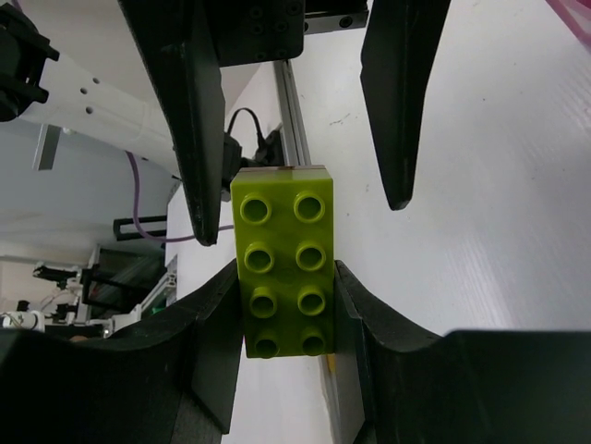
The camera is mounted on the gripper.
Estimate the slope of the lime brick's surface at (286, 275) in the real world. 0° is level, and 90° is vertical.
61°
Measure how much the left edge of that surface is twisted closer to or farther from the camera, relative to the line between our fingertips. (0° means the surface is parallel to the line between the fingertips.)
closer by 1°
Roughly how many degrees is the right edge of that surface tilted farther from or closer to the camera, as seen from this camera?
closer by 2°
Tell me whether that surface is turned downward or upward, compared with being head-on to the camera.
down
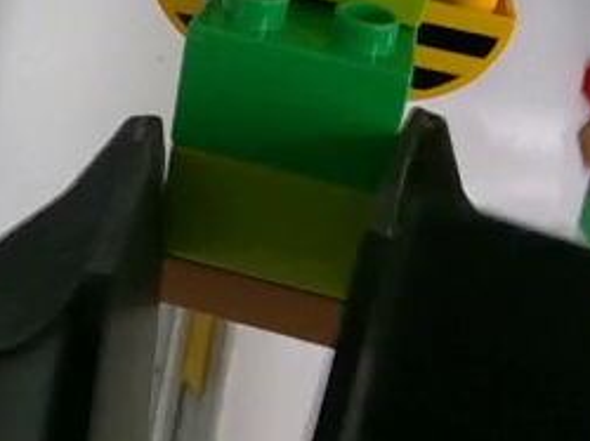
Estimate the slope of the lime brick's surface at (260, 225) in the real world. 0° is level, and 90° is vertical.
59°
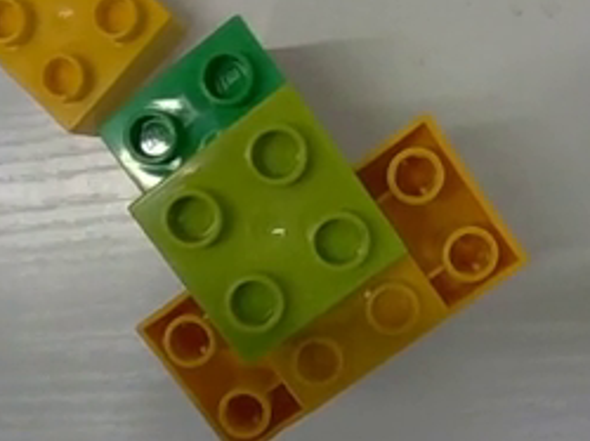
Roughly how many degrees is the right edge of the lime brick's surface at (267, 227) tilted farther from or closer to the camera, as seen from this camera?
closer by 3°
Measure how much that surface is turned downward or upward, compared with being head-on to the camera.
down by 1°
